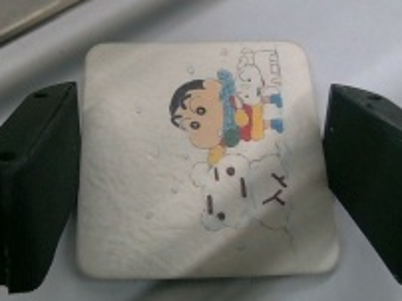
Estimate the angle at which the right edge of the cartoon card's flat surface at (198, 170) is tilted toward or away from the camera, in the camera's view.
away from the camera by 3 degrees
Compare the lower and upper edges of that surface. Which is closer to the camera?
the lower edge
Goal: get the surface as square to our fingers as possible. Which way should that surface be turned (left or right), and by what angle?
turn it left by 1 degree
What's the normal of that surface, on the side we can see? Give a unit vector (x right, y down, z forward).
x=0.07, y=-0.25, z=-0.97
